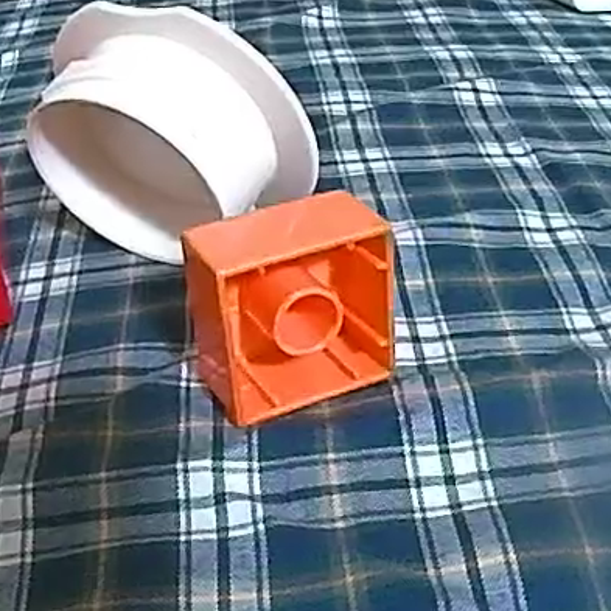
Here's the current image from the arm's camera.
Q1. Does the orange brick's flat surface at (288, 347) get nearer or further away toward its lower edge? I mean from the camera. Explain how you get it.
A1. Normal (right, down, forward): [0.41, 0.41, -0.81]
Result: Further away

